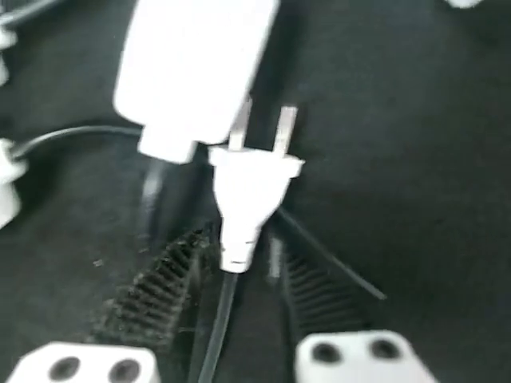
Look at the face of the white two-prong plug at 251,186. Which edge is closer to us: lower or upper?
upper
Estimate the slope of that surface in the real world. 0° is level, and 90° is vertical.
5°
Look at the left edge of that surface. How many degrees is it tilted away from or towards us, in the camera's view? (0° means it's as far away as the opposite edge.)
away by 2°
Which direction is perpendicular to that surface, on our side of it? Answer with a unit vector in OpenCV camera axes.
(-0.02, 0.33, -0.94)
